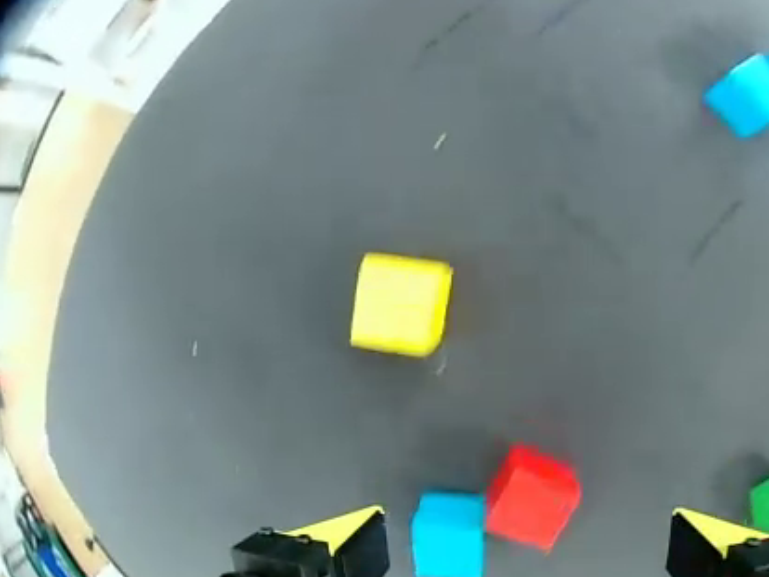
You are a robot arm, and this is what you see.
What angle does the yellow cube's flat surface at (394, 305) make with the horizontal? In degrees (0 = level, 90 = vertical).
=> 1 degree
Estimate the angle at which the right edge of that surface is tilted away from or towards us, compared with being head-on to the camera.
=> 15 degrees towards us
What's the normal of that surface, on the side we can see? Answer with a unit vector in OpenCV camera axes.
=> (-0.29, -0.03, -0.96)
